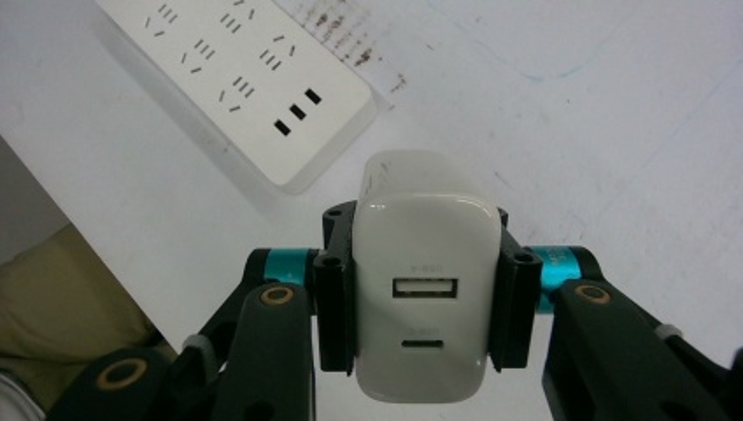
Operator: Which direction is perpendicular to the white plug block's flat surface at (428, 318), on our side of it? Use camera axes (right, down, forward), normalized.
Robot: [-0.02, 0.30, -0.95]
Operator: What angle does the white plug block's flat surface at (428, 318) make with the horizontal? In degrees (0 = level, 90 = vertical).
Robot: 27°
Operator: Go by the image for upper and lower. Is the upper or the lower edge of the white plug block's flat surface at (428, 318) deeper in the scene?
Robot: lower
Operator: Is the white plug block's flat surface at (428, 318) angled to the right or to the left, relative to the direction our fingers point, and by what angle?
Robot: left by 2°
